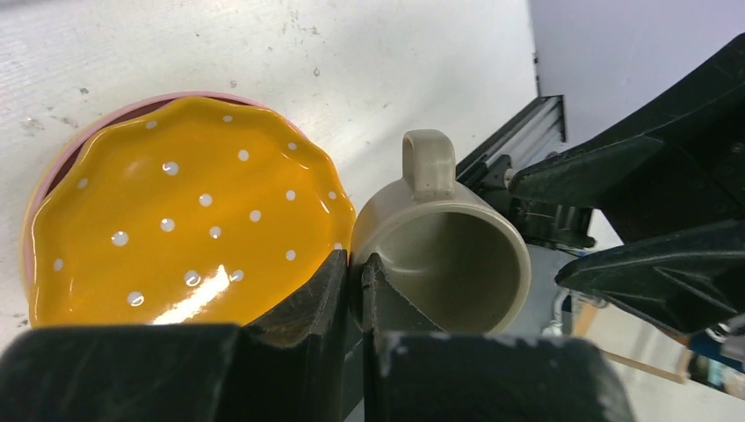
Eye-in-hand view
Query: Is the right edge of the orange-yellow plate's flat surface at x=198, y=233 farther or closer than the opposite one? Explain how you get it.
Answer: Normal (right, down, forward): [0.63, 0.08, -0.77]
Result: farther
